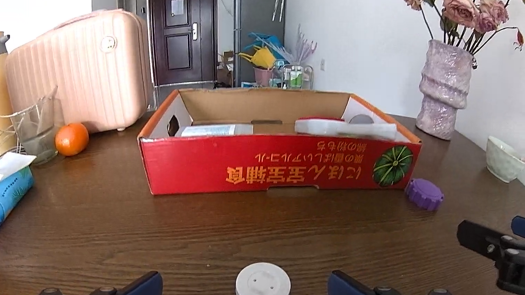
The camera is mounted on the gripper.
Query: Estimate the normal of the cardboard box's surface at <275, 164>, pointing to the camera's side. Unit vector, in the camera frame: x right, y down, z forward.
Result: x=0.12, y=0.48, z=-0.87
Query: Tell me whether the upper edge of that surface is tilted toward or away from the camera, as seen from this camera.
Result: toward the camera
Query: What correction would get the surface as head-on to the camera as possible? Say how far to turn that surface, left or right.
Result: turn it 11° left
